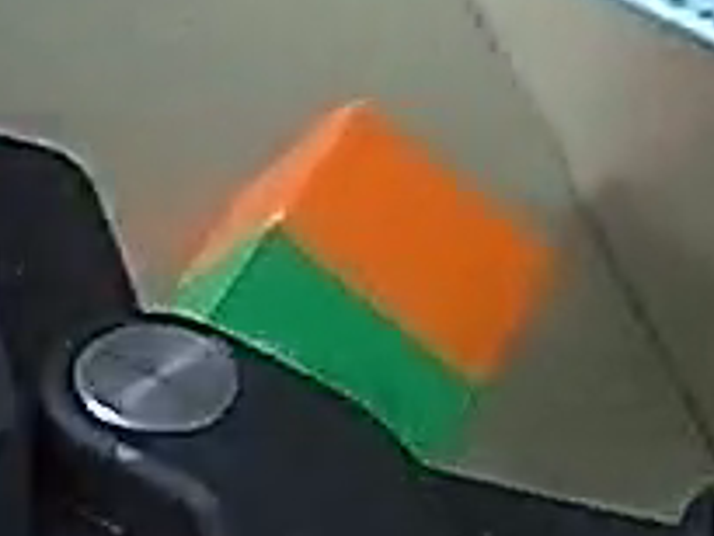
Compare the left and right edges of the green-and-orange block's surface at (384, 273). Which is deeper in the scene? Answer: the right edge
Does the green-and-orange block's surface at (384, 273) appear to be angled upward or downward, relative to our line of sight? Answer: upward
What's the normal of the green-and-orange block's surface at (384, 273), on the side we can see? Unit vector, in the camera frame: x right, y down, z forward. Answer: x=0.41, y=-0.30, z=-0.86
